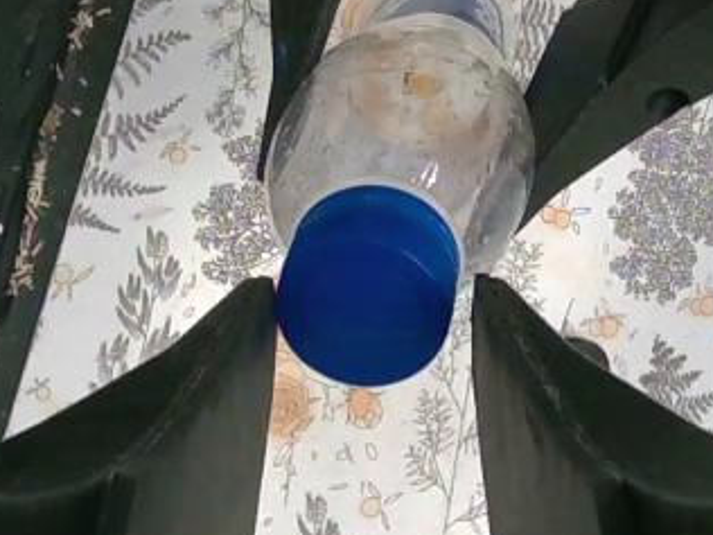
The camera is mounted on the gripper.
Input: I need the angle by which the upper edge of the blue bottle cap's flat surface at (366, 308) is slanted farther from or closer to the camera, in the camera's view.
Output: Closer by 30 deg.
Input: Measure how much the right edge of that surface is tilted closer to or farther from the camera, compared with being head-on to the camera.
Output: Closer by 10 deg.
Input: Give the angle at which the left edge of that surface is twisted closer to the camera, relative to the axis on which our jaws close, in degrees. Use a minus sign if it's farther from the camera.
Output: -7
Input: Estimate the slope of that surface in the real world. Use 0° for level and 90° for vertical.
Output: 35 deg.
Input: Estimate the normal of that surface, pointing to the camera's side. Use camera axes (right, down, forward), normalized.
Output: x=-0.16, y=0.45, z=-0.88
